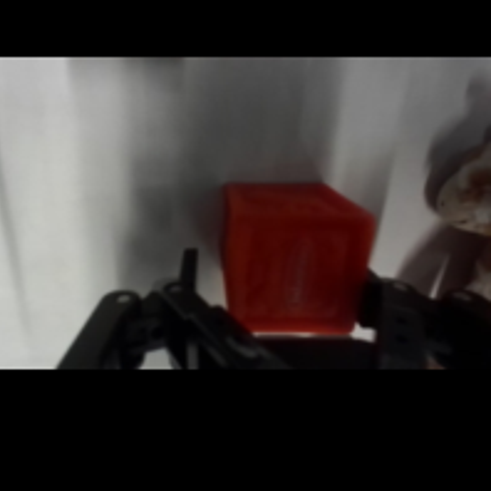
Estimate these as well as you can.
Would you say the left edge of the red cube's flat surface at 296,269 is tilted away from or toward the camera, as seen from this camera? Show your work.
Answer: Normal (right, down, forward): [0.09, 0.30, -0.95]
Result: Toward
